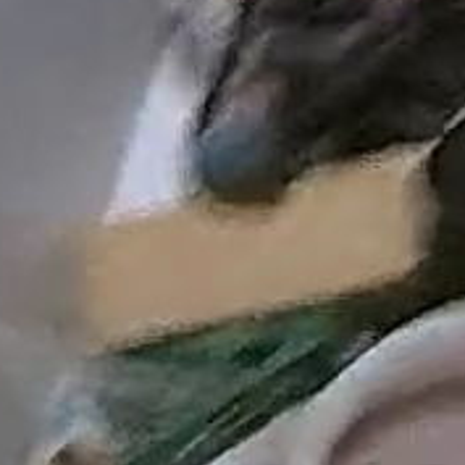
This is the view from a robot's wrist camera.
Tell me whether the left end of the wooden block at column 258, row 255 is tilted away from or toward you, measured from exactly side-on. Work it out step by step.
Ends: left column 69, row 300; right column 447, row 205
Axis, right to left (right, down, forward): x=-0.94, y=0.26, z=0.22
Result: away from me
